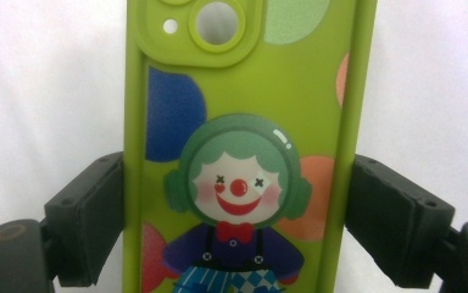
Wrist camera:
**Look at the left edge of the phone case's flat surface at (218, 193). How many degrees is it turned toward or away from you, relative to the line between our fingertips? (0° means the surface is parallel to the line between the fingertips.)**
0°

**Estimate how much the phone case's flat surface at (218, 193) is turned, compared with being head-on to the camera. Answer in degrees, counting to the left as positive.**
-2

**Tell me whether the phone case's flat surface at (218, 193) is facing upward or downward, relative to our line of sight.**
downward

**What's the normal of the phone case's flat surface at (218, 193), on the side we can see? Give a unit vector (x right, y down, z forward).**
[0.10, 0.16, -0.98]

